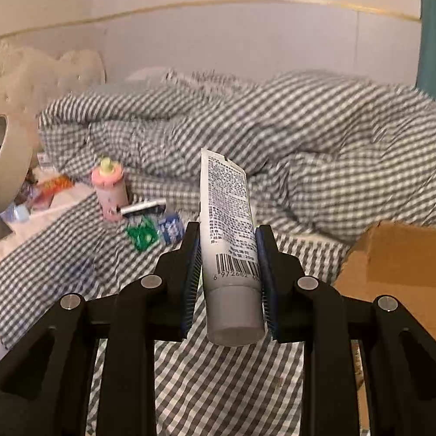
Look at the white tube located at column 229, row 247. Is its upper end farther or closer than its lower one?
farther
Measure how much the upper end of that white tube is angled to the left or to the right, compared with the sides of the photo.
left by 5°
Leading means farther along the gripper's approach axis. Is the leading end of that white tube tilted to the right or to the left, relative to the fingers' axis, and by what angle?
left by 4°
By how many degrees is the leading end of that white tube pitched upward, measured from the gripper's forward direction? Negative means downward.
20
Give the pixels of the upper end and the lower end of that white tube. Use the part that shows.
column 220, row 147 and column 238, row 345
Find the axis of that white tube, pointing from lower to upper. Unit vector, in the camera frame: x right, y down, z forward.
[-0.04, -0.72, 0.69]
